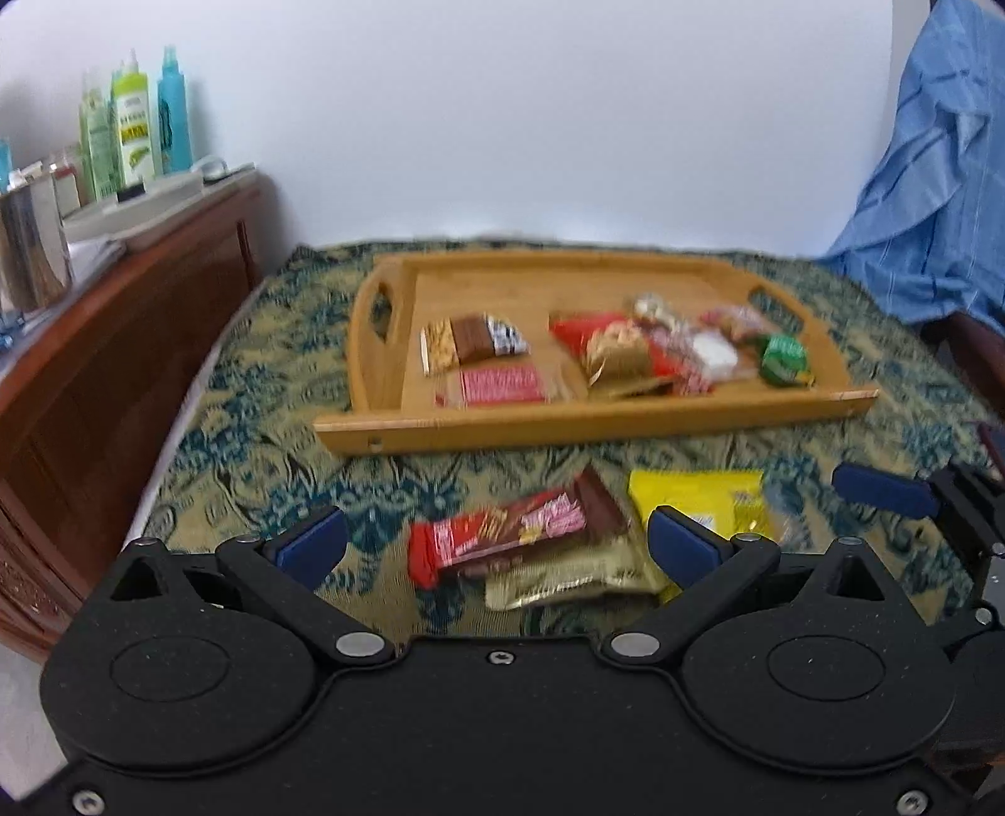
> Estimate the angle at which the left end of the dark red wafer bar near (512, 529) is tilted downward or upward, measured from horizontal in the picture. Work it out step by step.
Ends: left (406, 563); right (617, 491)
Result: down by 19°
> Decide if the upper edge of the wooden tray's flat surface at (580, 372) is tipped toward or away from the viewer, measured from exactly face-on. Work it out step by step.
Normal (right, down, forward): x=-0.02, y=-0.82, z=-0.57
Result: away
